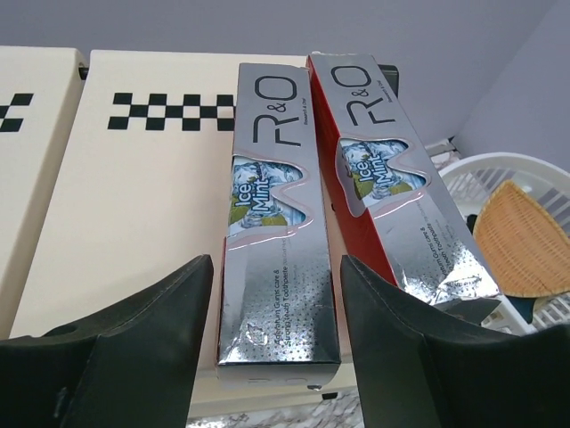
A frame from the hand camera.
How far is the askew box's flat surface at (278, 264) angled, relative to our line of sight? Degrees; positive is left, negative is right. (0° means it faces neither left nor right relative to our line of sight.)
-6

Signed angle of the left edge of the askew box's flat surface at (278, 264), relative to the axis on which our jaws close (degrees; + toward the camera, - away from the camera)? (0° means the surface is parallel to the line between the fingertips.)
7

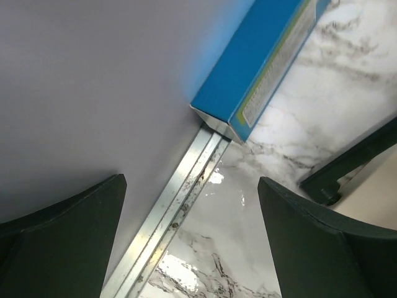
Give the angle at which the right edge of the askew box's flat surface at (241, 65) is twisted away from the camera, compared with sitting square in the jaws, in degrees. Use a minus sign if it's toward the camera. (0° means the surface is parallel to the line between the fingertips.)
-24

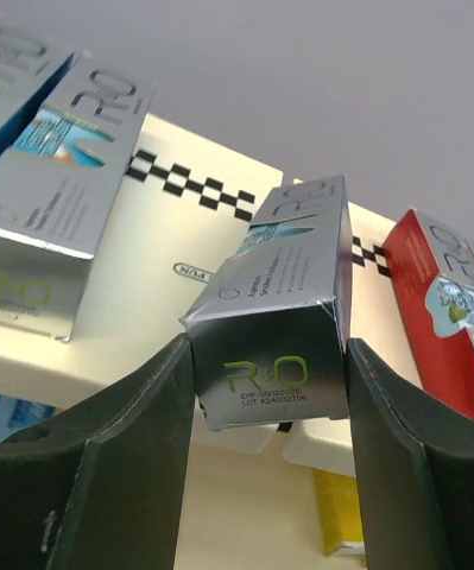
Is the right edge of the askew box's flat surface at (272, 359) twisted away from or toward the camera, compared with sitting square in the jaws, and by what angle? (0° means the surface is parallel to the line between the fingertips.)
4° toward

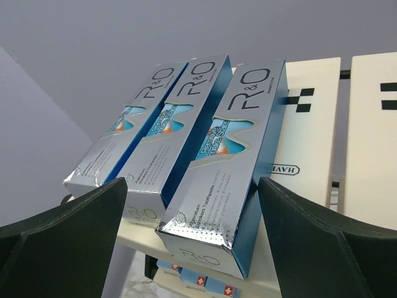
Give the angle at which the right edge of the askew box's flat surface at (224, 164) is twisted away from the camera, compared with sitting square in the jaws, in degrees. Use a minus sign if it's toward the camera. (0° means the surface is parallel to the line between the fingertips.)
-19

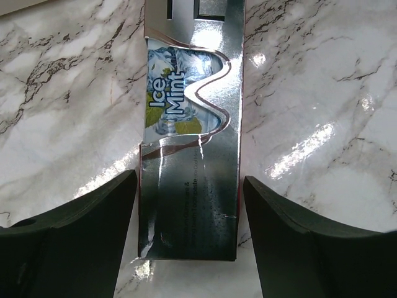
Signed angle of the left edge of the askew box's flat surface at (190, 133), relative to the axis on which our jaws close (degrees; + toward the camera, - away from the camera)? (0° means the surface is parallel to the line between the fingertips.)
4

